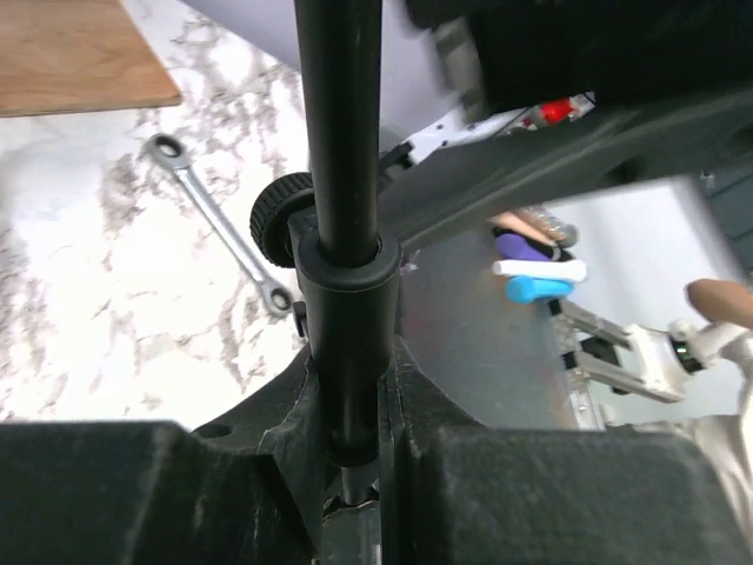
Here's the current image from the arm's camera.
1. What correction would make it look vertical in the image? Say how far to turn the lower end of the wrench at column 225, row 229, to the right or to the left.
turn it 37 deg to the left
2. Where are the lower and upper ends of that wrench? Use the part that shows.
column 288, row 313 and column 154, row 135
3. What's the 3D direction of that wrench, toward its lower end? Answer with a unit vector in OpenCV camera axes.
(0.60, 0.80, 0.02)
